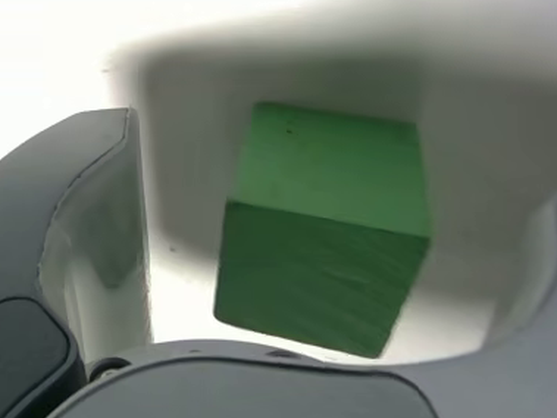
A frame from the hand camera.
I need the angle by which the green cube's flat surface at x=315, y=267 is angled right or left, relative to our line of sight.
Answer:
Left by 3°.
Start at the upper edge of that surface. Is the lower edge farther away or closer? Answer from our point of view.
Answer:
Farther away.
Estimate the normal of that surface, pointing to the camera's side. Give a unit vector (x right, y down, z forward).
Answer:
(-0.07, 0.58, -0.81)
